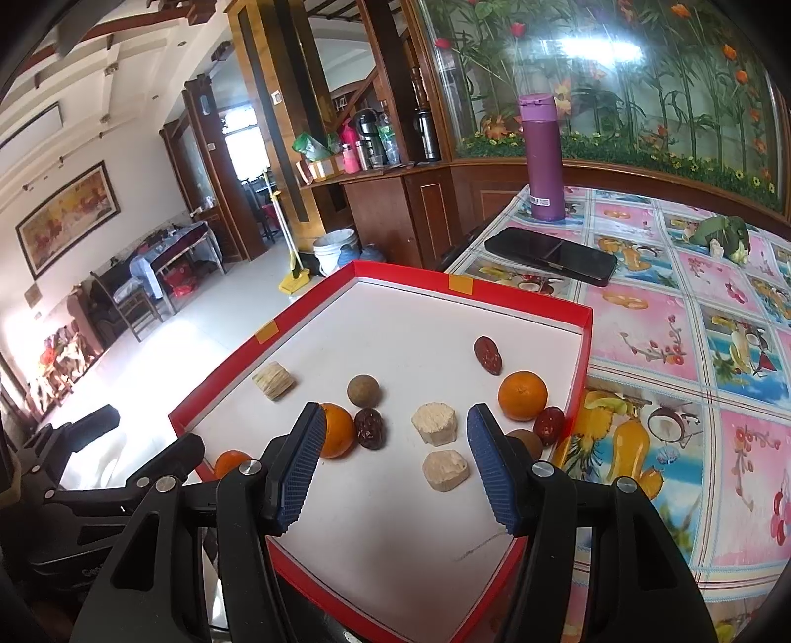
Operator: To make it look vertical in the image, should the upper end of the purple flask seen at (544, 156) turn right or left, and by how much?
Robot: turn it right by 6°
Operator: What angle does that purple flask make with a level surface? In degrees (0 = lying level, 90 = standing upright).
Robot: 86°
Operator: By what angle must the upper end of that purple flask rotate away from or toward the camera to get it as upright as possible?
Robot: turn it toward the camera by 2°
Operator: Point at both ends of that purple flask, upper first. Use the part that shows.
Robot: (534, 93) and (548, 220)
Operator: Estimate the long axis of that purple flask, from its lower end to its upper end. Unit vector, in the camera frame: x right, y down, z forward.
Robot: (-0.22, -0.80, -0.56)
